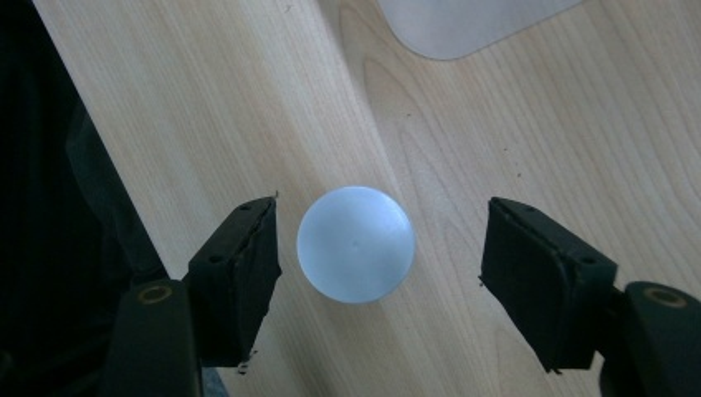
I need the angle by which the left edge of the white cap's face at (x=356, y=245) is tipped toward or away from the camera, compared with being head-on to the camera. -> away by 2°
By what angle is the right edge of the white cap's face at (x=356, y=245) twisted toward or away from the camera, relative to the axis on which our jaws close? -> toward by 4°
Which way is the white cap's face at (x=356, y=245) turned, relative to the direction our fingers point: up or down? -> up
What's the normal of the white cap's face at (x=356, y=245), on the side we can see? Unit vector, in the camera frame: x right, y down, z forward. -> [-0.06, -0.11, -0.99]
